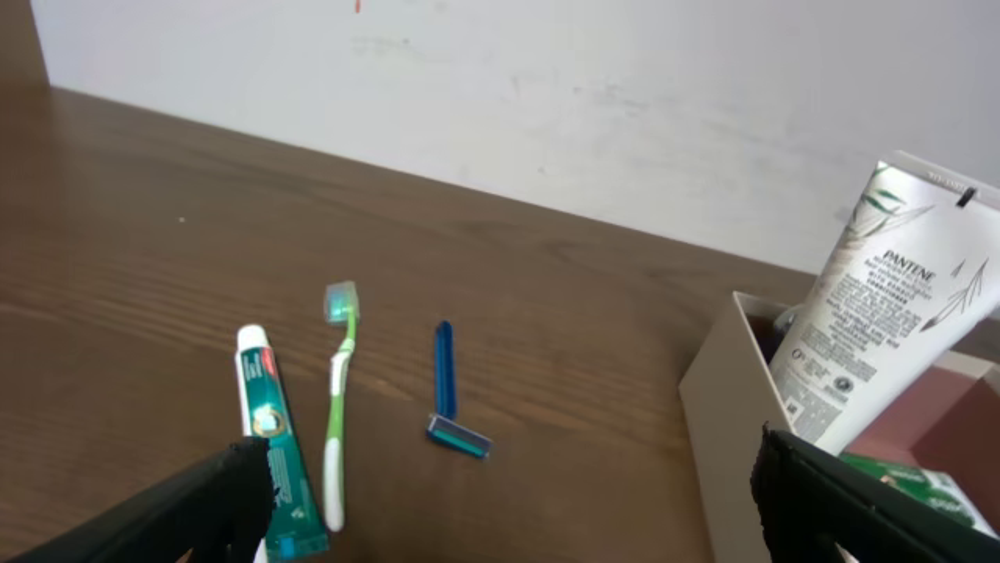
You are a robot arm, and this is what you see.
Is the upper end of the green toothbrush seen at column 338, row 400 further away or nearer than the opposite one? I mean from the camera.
further away
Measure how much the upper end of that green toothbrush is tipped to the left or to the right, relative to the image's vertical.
right by 4°
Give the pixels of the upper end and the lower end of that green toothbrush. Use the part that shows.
column 347, row 282 and column 328, row 531
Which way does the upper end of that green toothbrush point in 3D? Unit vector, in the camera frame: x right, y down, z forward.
(-0.19, -0.58, 0.80)
